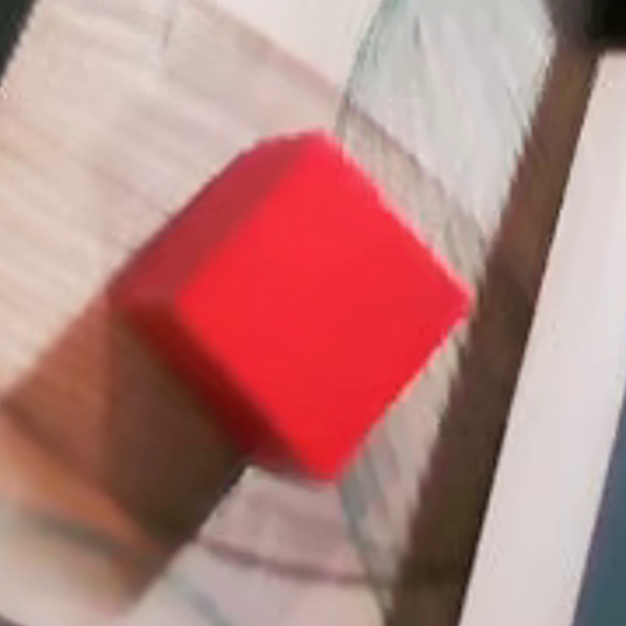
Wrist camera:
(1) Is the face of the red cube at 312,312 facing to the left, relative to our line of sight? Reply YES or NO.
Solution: NO
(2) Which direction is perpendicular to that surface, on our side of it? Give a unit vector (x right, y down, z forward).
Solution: (0.32, 0.01, -0.95)
